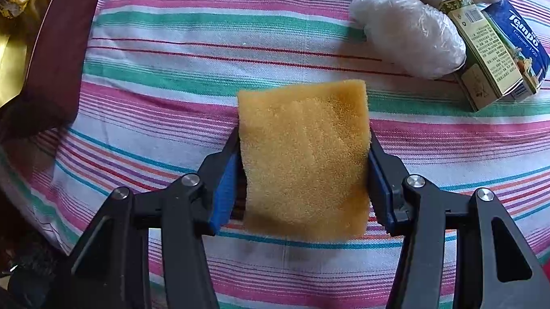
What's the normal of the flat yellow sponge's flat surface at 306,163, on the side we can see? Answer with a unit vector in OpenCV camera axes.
[-0.14, 0.07, -0.99]
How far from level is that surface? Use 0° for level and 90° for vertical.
10 deg
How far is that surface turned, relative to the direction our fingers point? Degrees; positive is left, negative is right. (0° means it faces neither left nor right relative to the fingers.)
2
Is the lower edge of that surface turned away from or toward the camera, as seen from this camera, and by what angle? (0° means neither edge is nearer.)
6 deg away
